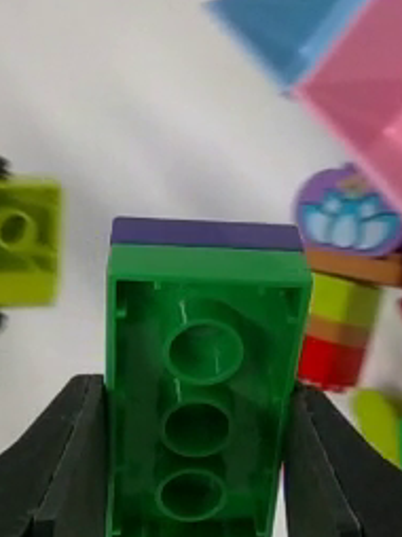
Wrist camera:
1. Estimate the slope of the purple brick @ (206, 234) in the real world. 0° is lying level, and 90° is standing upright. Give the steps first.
Ends: right (301, 239); left (111, 230)
Axis, left to right (right, down, forward): [1.00, 0.04, 0.05]
Up: [-0.66, -0.16, -0.73]
Result: 45 deg
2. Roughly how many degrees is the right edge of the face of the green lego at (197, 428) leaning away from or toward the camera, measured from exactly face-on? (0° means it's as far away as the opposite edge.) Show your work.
Normal (right, down, forward): [0.05, 0.39, -0.92]
Result: 3 deg away
